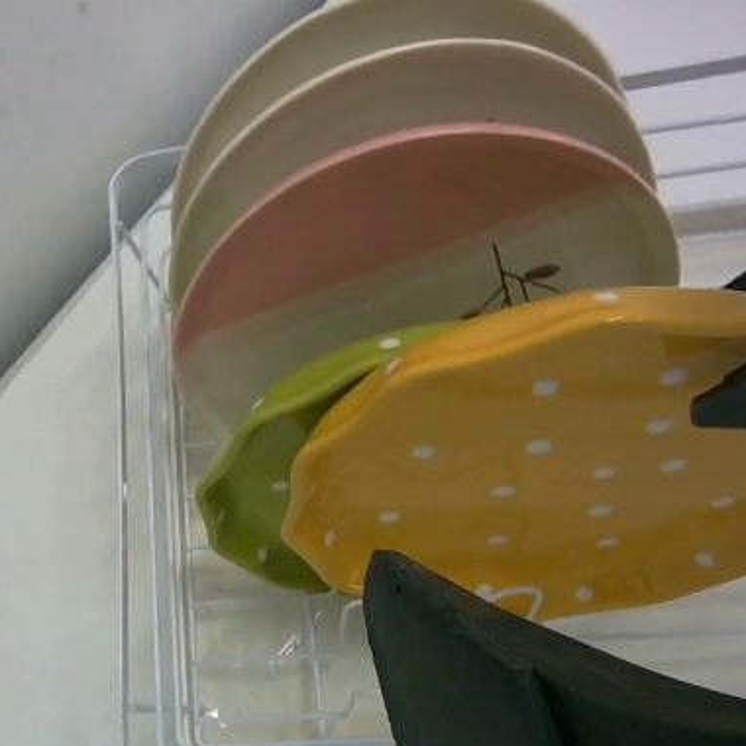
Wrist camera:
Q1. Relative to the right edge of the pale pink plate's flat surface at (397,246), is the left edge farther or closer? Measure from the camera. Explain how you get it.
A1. Normal (right, down, forward): [0.14, 0.76, -0.64]
Result: Closer.

